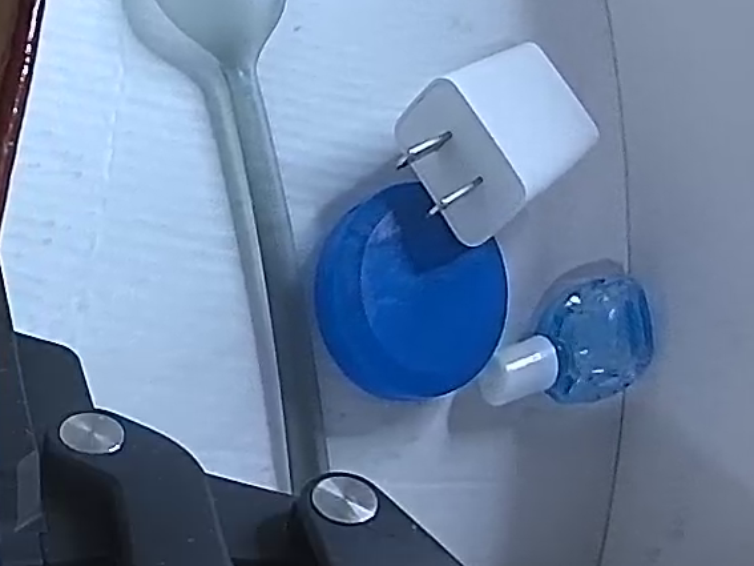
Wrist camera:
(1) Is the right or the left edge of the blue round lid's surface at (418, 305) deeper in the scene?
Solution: the right edge
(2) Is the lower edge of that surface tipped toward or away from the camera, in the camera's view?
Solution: toward the camera
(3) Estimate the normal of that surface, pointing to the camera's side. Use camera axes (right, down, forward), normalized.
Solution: x=0.52, y=-0.17, z=-0.84
